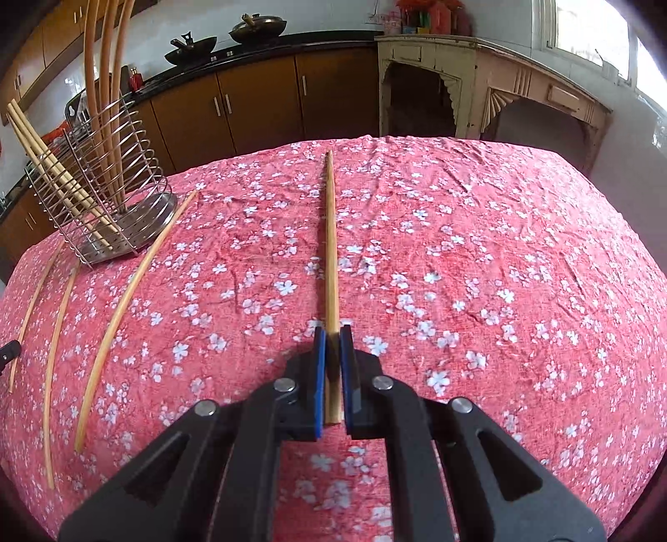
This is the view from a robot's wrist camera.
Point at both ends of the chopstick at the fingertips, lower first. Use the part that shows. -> [334, 423] and [329, 150]
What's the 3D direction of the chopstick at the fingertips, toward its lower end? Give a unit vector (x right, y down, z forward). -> (0.02, 0.77, -0.64)
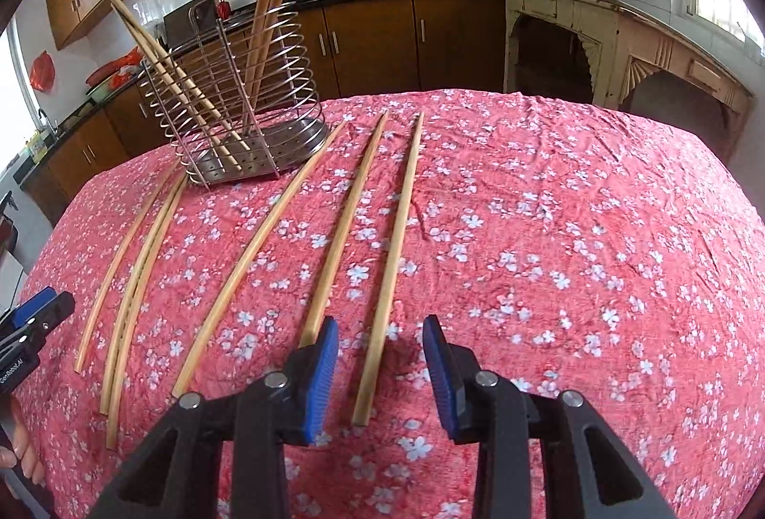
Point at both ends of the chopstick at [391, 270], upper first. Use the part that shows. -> [421, 113] and [358, 426]
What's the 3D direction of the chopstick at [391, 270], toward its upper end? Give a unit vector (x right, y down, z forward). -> (0.18, -0.80, 0.57)
